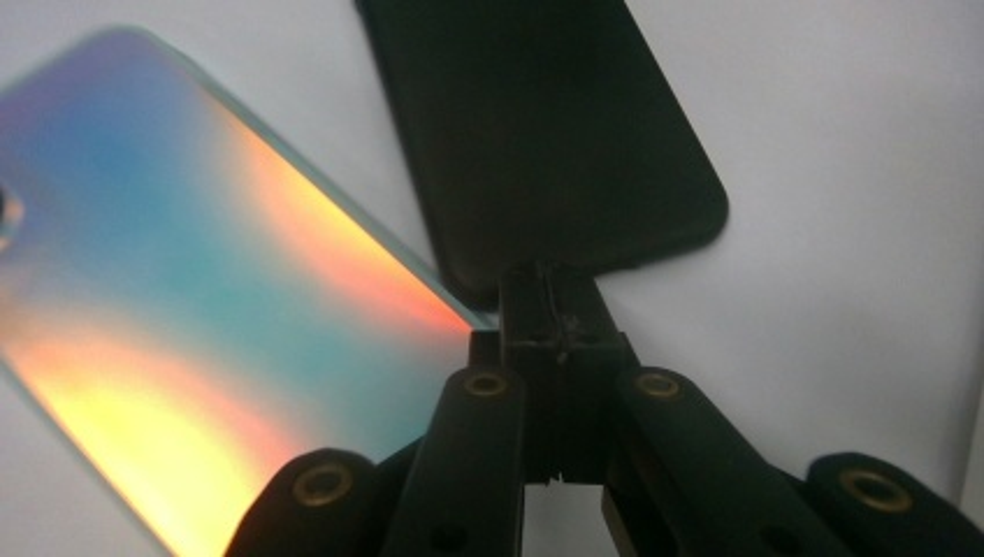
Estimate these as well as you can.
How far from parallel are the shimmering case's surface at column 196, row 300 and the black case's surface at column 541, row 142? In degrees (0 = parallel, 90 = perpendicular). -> 2 degrees
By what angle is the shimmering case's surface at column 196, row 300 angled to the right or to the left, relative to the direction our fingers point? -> 6 degrees to the right
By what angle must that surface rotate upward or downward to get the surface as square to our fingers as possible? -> Turn it 37 degrees downward
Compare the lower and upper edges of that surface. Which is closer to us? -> The lower edge
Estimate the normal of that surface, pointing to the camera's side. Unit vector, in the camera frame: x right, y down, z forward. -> x=0.10, y=-0.33, z=-0.94
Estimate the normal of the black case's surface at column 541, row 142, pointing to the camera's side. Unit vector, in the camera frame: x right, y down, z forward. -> x=0.07, y=-0.31, z=-0.95
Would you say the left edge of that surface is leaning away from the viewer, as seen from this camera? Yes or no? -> No
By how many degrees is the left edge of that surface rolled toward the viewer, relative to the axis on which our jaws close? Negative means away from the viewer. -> 4
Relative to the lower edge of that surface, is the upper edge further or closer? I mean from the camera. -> Further
